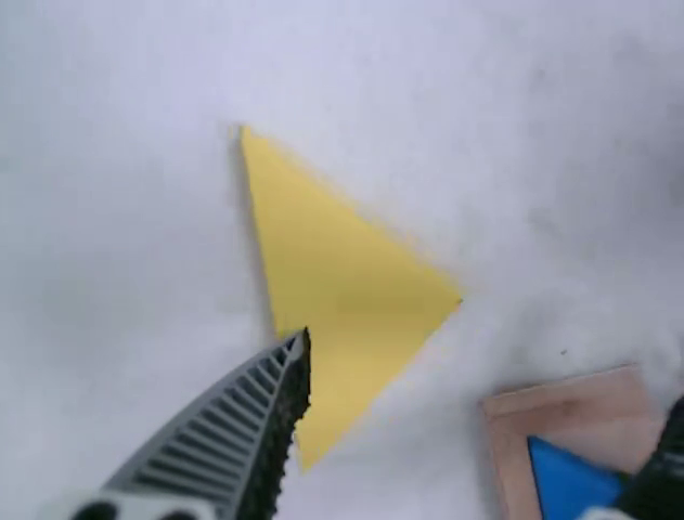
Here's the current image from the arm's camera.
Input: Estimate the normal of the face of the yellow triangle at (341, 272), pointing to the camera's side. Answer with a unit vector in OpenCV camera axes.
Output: x=0.02, y=0.33, z=-0.94
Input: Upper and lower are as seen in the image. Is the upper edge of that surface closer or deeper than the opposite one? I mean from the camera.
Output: closer
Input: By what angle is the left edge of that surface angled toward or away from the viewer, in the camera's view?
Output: toward the viewer by 1°
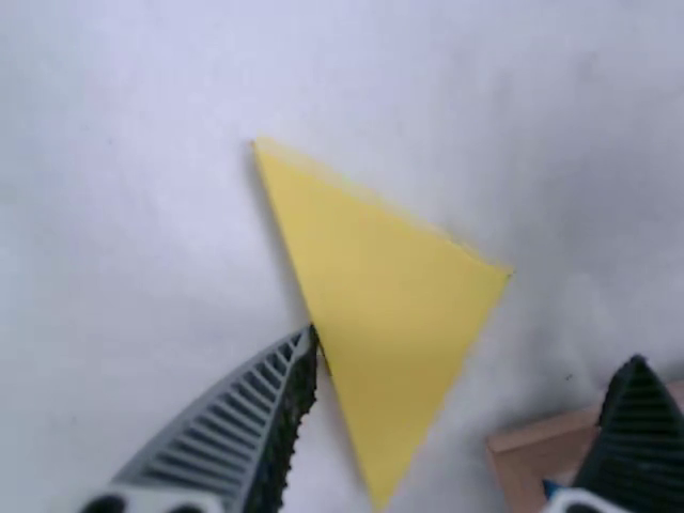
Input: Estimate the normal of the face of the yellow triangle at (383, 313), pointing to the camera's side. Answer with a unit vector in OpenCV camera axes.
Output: x=0.00, y=0.18, z=-0.98
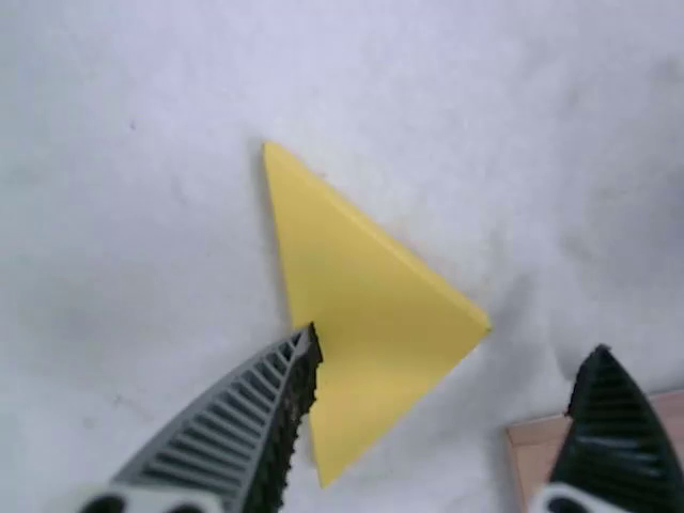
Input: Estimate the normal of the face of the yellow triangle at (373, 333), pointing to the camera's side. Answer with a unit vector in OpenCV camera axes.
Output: x=-0.13, y=0.37, z=-0.92
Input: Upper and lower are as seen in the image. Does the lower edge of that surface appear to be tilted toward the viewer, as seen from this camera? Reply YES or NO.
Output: NO
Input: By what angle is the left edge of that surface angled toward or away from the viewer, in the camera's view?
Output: away from the viewer by 5°
